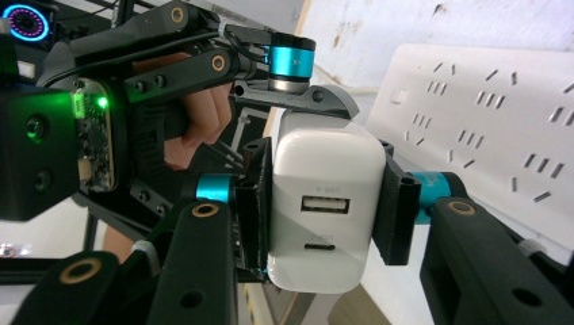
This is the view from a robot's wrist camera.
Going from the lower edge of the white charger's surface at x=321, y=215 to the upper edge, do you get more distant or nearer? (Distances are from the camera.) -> nearer
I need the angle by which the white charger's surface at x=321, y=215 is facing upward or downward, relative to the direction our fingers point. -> down by 1 degree
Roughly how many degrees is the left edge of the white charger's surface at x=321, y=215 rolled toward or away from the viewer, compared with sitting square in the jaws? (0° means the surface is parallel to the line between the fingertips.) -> 0 degrees
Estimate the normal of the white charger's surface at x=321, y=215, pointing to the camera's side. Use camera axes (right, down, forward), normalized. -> (0.01, 0.32, -0.95)
